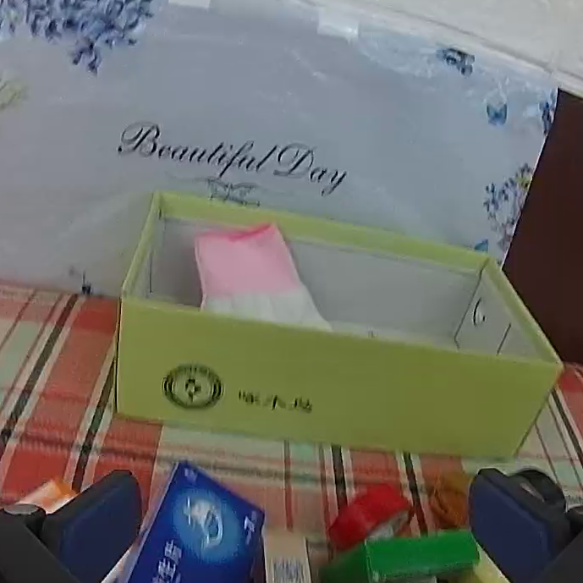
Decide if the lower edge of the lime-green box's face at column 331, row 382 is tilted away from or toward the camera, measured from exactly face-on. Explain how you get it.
Normal (right, down, forward): x=0.05, y=0.52, z=-0.85
Result: Away

